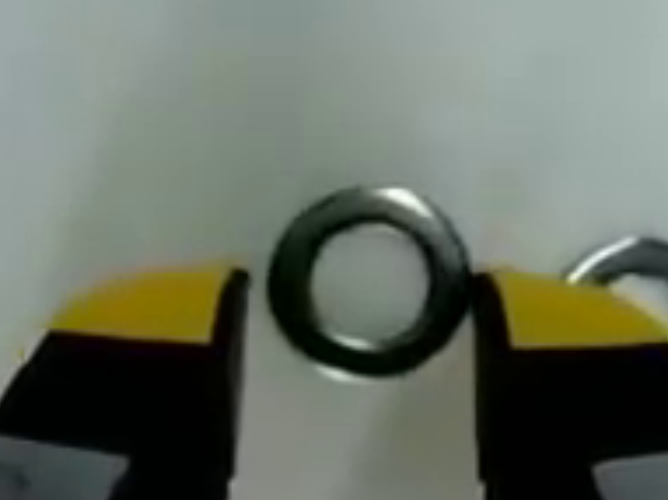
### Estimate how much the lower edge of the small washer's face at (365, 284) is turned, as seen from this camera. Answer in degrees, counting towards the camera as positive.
-8

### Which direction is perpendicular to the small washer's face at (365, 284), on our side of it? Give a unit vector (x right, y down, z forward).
x=-0.03, y=0.09, z=-1.00

